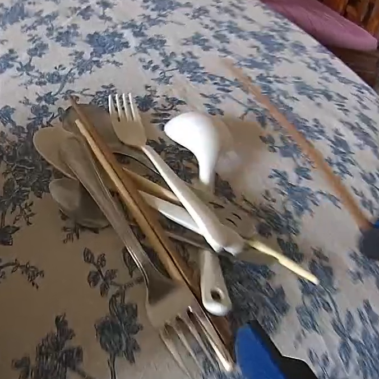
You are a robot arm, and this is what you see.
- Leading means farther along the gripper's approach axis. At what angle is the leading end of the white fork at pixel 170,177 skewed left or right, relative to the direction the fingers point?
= Left by 26°
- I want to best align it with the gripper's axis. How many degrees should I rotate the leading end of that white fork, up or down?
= Turn it down by 33°
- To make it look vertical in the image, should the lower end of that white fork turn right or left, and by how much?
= Turn it left by 39°
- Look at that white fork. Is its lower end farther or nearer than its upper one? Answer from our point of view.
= Nearer
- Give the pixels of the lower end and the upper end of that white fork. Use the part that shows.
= 233,257 and 104,100
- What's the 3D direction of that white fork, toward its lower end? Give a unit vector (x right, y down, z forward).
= (0.51, 0.61, -0.61)
